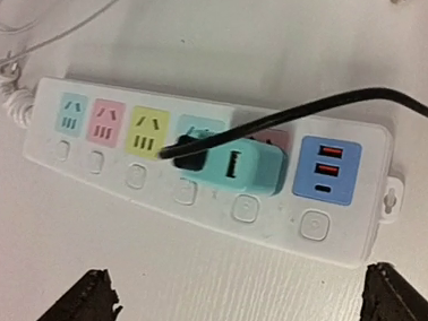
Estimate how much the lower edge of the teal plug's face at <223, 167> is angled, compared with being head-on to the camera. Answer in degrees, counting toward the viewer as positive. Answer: -3
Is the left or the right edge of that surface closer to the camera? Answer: the right edge
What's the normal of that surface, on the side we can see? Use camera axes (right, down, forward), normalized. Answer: x=-0.46, y=0.02, z=-0.89
